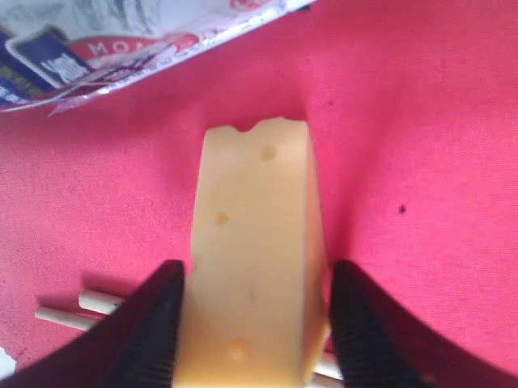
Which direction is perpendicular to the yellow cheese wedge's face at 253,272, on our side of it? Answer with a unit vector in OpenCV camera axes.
[-0.31, -0.32, -0.90]

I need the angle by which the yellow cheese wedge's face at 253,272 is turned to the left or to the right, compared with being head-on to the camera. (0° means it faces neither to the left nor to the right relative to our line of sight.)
19 deg left

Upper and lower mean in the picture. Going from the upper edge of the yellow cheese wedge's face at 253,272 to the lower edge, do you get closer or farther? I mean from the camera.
closer

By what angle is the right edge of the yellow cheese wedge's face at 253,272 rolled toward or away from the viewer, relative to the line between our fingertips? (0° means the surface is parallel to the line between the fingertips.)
20 deg toward

